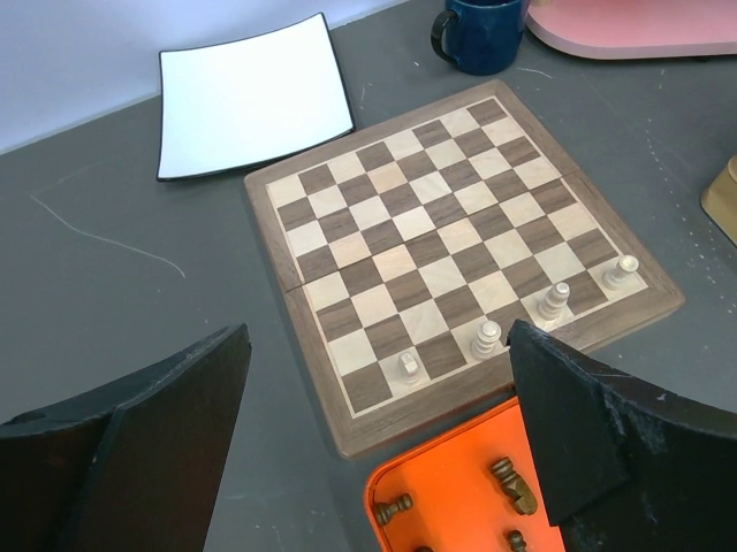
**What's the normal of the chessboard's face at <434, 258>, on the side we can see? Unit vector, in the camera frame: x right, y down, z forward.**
x=-0.12, y=-0.45, z=-0.88

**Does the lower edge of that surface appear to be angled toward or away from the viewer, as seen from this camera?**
toward

